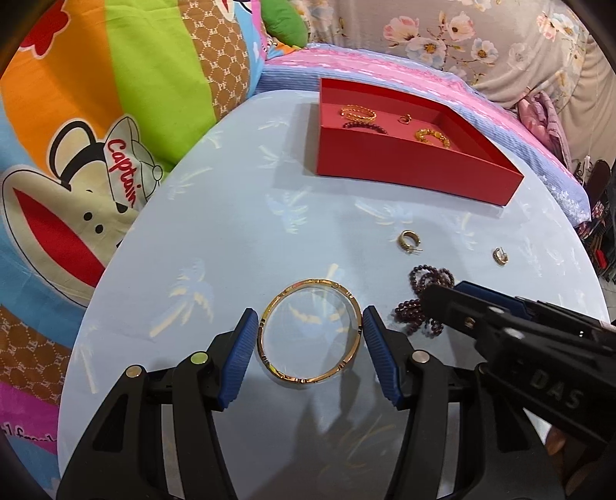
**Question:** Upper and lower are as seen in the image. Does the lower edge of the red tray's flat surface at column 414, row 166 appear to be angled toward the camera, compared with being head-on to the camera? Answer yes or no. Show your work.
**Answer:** Normal (right, down, forward): (-0.04, 0.82, -0.57)
Result: no

